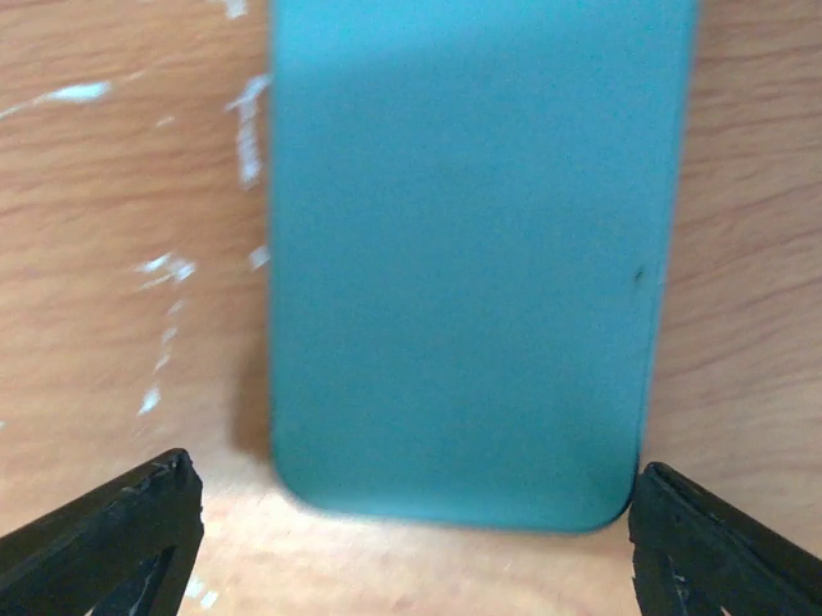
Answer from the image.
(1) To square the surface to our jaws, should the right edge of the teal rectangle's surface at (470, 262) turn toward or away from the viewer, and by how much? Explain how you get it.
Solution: Normal (right, down, forward): x=-0.09, y=0.12, z=-0.99
Line between the fingertips: x=1.00, y=-0.01, z=-0.02
Result: turn it away from the viewer by 4 degrees
